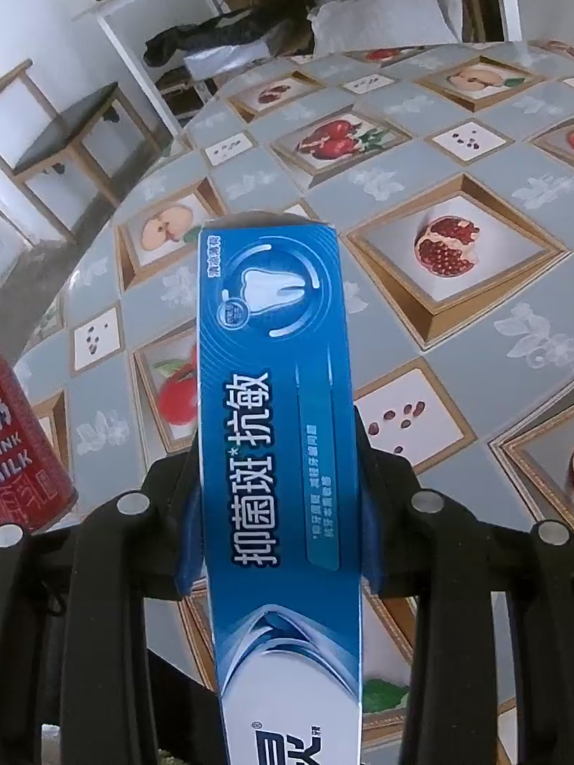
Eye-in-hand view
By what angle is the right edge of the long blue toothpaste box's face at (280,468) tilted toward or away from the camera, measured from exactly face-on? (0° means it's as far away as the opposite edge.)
3 deg toward the camera
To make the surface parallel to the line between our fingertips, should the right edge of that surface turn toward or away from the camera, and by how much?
turn it 4 deg away from the camera
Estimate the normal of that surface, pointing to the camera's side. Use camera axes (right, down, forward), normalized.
(-0.04, -0.12, -0.99)
